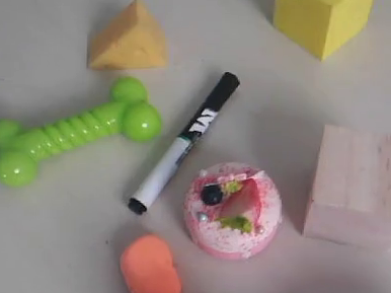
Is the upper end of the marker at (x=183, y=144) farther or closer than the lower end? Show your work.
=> Ends: upper (x=234, y=75); lower (x=133, y=211)
Axis, lower to upper (right, down, forward): [0.54, -0.73, 0.43]
Result: Farther.
